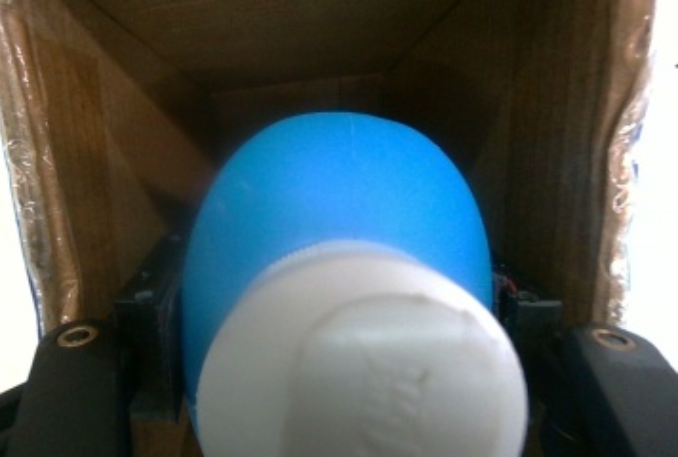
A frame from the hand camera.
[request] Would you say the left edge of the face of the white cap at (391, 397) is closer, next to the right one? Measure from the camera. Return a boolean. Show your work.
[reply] Normal (right, down, forward): [0.13, 0.04, -0.99]
Result: true
